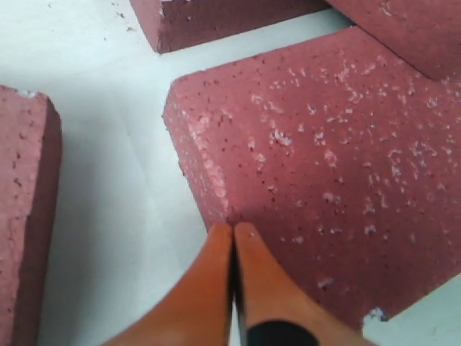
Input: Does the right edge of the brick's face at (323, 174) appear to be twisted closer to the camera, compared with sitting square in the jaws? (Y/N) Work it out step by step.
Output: Normal (right, down, forward): (0.25, -0.20, -0.95)
Line between the fingertips: (1.00, 0.00, 0.00)
Result: N
